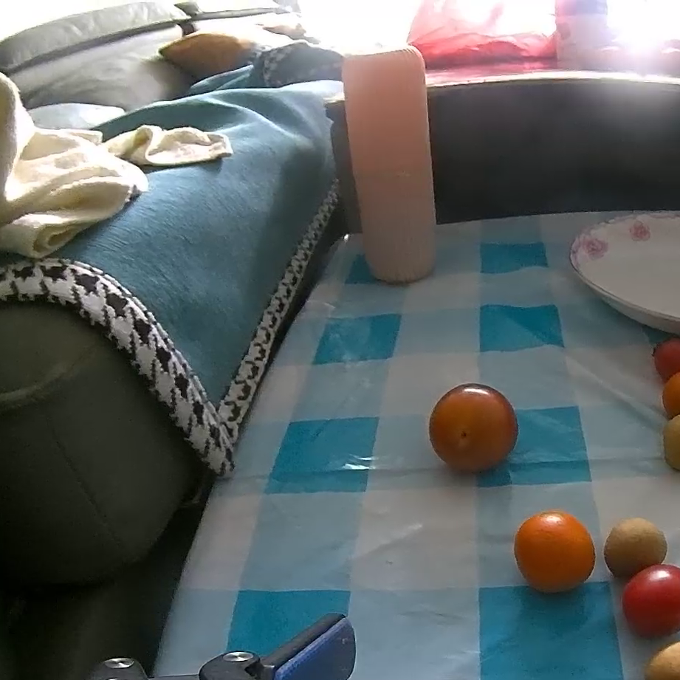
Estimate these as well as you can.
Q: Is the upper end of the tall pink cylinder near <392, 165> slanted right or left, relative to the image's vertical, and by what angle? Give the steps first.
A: Ends: upper <381, 50>; lower <406, 282>
Result: 6° left
